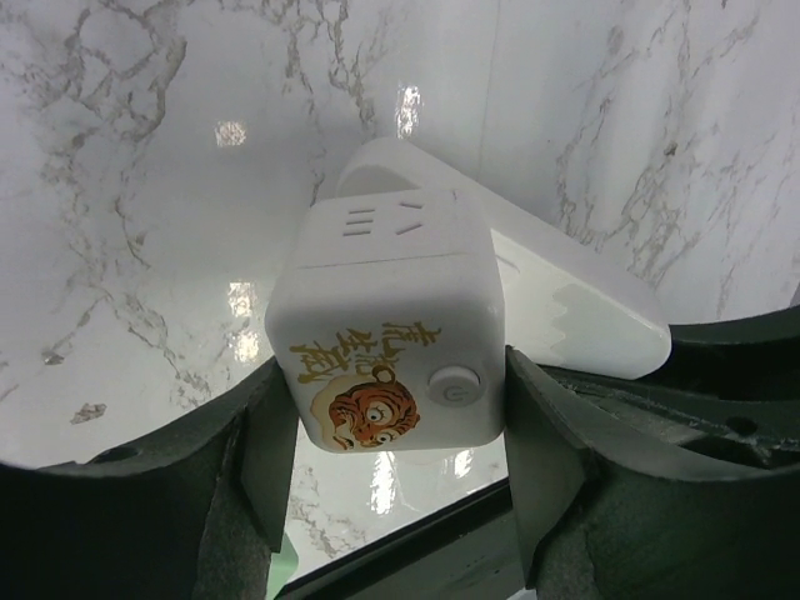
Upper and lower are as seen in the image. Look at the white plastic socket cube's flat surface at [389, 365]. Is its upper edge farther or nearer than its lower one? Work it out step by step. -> Normal (right, down, forward): x=-0.02, y=0.59, z=-0.81
Result: Nearer.
